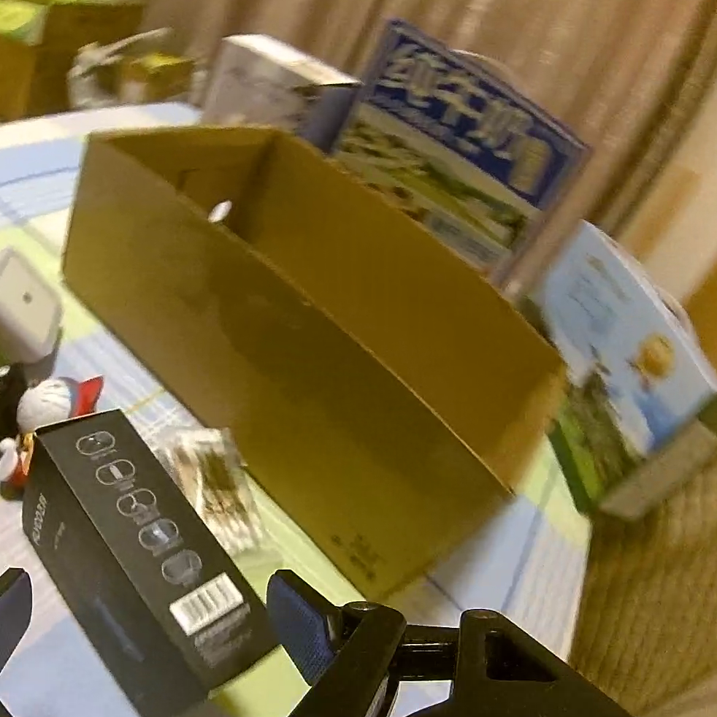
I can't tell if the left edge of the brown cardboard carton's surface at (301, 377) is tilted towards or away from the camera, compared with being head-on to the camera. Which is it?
away
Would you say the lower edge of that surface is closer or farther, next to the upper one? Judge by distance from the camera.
farther
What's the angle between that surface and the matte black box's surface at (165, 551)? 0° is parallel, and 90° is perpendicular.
90 degrees
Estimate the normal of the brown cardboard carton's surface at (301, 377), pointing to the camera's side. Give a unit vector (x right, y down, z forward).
(-0.47, 0.31, -0.83)
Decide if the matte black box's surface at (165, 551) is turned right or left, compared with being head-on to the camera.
right
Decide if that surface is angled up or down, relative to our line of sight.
up
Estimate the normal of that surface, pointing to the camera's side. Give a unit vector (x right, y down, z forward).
(0.48, -0.69, -0.54)
